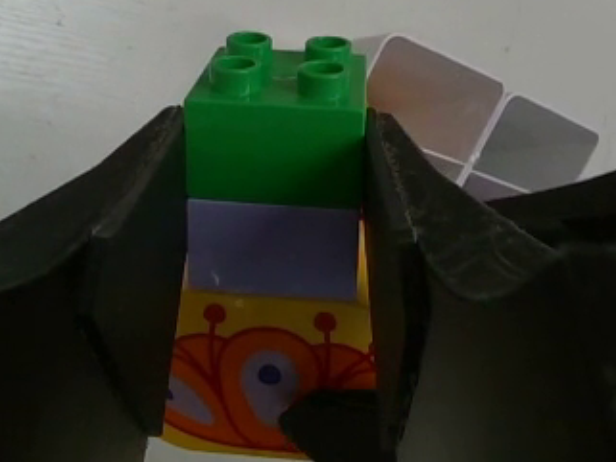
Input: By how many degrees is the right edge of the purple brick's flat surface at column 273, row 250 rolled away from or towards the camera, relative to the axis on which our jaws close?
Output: towards the camera by 3°
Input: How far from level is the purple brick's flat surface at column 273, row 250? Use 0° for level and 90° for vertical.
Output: 44°
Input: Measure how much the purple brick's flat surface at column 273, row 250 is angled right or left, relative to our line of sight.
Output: left by 6°
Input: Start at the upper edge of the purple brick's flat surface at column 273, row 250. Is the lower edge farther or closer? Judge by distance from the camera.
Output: farther
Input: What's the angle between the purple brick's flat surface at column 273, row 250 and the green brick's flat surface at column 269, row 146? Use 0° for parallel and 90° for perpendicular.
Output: 0°
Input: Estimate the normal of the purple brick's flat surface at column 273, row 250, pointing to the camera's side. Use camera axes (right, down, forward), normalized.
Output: [-0.06, 0.47, -0.88]
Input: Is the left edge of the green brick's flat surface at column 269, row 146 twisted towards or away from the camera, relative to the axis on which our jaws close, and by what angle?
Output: away from the camera by 3°
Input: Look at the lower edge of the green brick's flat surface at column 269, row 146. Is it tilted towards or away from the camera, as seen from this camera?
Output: away from the camera
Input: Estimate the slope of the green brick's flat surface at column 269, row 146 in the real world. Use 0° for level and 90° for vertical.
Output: 44°
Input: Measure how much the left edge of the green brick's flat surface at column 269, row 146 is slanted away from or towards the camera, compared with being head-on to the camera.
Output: away from the camera by 7°
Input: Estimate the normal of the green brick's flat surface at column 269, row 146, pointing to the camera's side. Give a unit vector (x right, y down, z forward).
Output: [-0.06, 0.47, -0.88]
